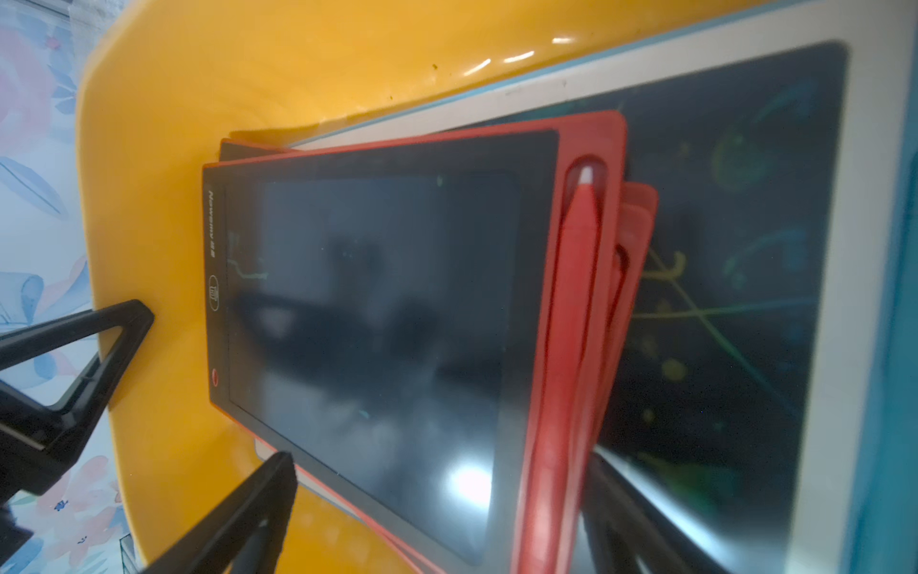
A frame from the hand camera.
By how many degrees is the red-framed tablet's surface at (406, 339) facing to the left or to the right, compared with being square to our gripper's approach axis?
33 deg to the left.
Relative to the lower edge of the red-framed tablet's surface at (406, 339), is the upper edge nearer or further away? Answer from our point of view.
Nearer.
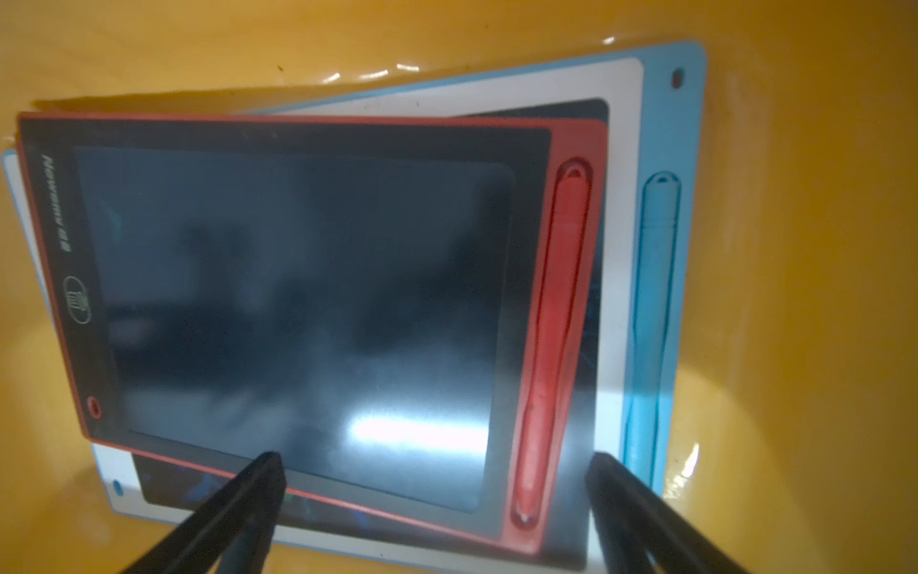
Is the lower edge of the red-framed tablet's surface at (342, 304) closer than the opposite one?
No.
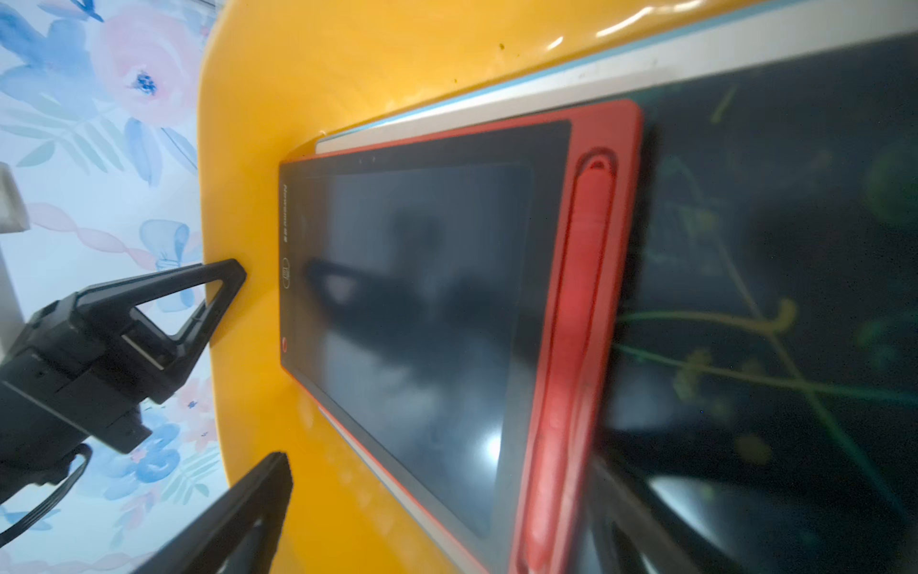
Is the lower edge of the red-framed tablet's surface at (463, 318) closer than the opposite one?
No.
